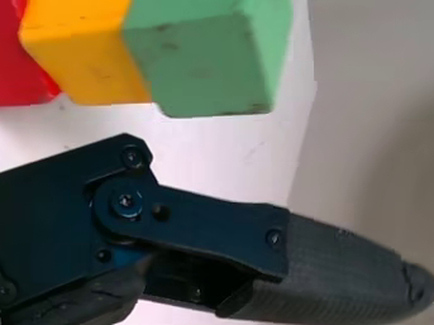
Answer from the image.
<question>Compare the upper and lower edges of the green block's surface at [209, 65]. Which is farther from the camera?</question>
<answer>The lower edge</answer>
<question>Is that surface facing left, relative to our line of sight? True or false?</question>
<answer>True</answer>
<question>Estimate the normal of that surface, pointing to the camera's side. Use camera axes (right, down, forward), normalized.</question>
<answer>[-0.24, 0.80, -0.54]</answer>
